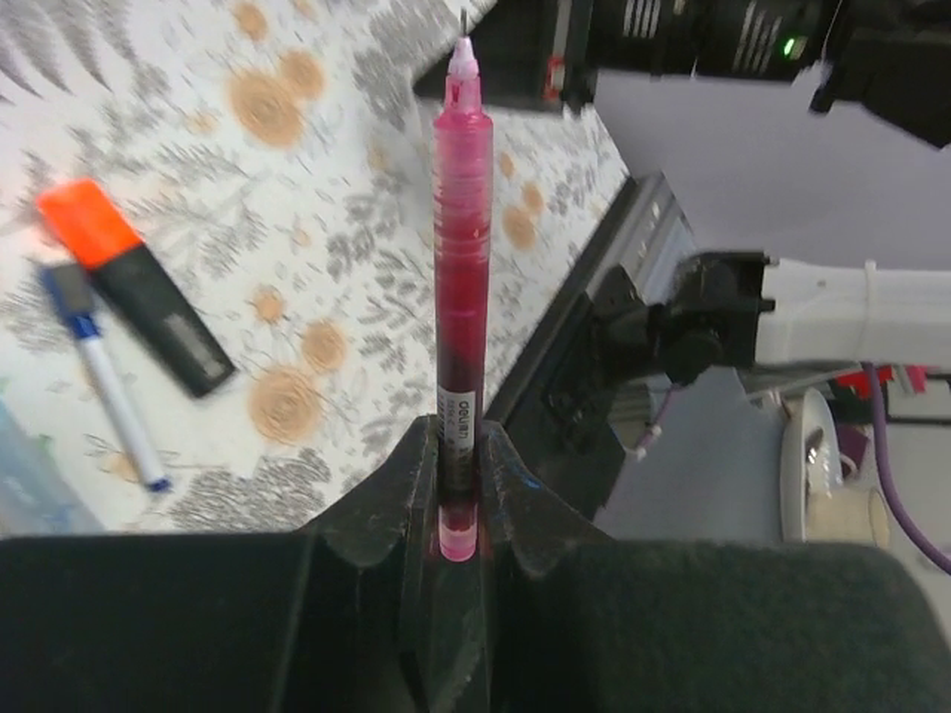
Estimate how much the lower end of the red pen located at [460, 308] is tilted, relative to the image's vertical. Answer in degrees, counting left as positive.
1
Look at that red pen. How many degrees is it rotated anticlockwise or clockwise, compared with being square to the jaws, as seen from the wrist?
1 deg clockwise
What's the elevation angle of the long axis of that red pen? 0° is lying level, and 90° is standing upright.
36 deg
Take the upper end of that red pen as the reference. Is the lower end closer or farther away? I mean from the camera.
Farther away
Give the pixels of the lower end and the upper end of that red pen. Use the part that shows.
[454, 560] and [467, 36]
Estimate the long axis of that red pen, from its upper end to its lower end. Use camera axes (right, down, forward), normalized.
[-0.04, 0.81, 0.59]
